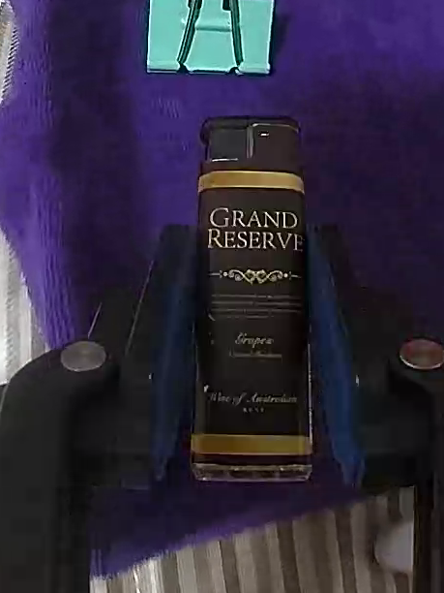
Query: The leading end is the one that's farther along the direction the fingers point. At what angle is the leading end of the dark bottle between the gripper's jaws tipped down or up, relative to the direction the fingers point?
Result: 43° up.
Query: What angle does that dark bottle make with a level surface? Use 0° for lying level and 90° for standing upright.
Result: 1°.
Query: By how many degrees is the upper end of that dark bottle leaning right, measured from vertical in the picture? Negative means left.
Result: 1
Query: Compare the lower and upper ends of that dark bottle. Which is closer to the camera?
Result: Lower.
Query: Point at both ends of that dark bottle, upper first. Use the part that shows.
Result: x=255, y=118 and x=248, y=480
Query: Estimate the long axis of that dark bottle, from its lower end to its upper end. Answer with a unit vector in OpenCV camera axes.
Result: [0.04, -0.98, 0.21]
